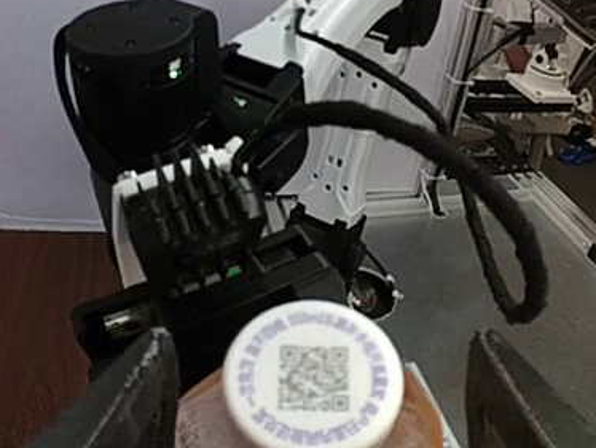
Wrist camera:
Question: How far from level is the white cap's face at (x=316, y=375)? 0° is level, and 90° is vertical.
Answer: 18°

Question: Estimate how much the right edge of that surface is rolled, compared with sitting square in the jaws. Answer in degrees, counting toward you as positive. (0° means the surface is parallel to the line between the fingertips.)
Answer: -5

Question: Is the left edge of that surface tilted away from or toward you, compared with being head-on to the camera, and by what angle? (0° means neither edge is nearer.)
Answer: 5° toward

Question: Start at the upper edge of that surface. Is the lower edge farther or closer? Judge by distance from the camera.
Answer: Closer

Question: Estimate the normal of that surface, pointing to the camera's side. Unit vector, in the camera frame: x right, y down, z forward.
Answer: x=0.06, y=-0.56, z=-0.83

